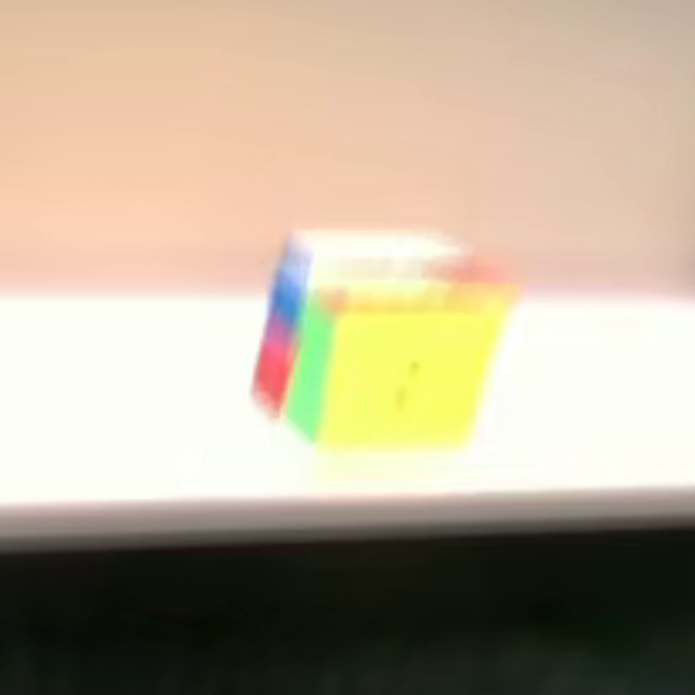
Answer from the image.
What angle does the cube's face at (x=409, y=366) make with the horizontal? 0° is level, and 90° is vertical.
89 degrees.
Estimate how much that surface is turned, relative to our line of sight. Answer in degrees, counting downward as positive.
24
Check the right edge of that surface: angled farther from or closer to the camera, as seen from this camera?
Farther.
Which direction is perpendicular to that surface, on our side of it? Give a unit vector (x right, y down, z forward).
[0.40, 0.35, -0.84]
